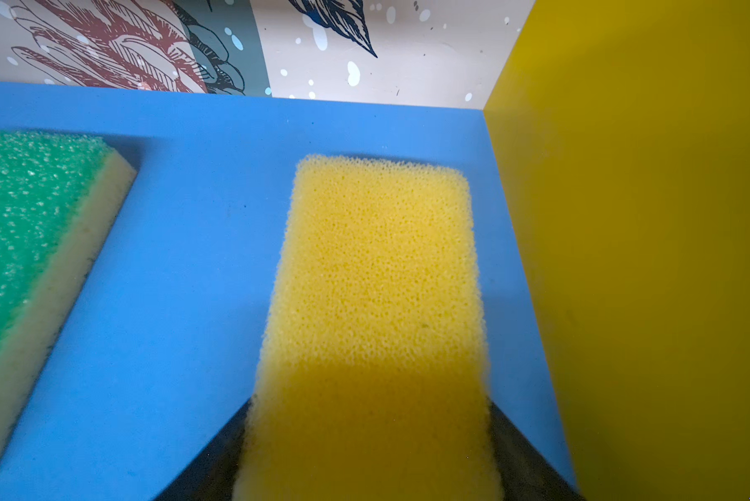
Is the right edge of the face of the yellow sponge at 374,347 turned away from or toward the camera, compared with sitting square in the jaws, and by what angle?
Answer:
5° away from the camera
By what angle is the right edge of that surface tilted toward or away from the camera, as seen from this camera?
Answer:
6° away from the camera
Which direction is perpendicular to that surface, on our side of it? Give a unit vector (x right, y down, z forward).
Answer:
(0.11, -0.42, -0.90)
